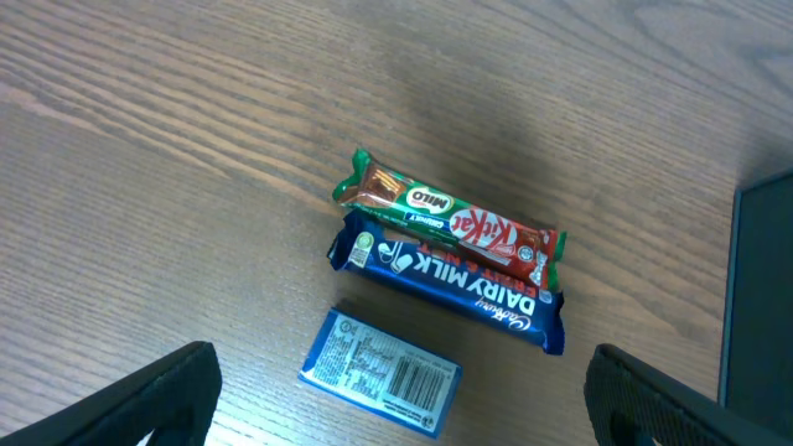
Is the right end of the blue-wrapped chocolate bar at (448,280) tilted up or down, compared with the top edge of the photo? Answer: down
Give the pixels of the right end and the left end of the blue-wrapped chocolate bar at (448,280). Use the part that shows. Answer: (570,329) and (336,235)
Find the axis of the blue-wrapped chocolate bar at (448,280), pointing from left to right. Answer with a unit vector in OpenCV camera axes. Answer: (0.93, 0.38, 0.00)
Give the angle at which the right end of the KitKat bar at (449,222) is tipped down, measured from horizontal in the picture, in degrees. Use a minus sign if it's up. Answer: 24
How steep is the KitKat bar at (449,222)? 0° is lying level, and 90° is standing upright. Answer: 0 degrees
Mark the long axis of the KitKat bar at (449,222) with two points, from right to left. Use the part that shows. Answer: (564,273) and (340,175)
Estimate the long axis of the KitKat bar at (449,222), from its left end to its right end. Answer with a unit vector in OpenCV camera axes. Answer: (0.92, 0.40, -0.01)
